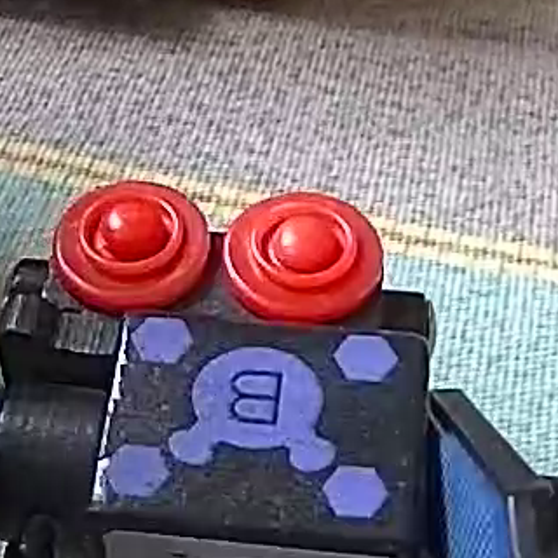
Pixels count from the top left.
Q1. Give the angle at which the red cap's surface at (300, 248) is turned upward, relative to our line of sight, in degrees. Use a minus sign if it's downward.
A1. 33

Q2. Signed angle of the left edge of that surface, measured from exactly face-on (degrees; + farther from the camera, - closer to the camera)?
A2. 2

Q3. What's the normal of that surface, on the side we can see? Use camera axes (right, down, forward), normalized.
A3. (-0.04, -0.52, -0.85)

